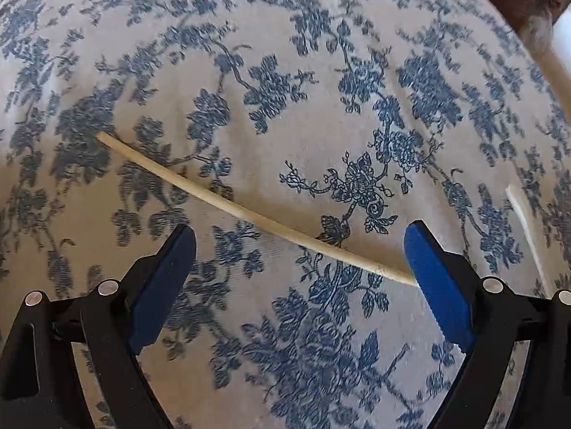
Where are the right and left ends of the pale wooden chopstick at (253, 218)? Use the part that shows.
(418, 282) and (97, 134)
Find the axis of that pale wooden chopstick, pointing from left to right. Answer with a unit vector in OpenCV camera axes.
[0.92, 0.40, -0.01]
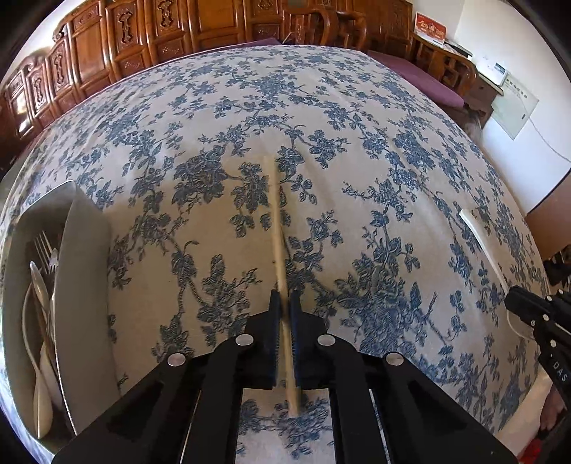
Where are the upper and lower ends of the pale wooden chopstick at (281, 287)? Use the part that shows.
(271, 155) and (293, 416)
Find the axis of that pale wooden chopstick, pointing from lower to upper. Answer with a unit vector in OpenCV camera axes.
[-0.09, -0.87, 0.48]
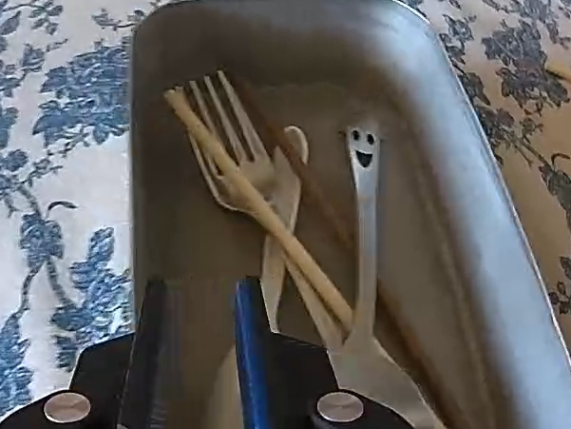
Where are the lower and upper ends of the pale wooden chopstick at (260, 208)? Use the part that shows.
(354, 325) and (166, 91)
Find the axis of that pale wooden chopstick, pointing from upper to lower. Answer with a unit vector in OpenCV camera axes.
[0.61, 0.74, -0.27]
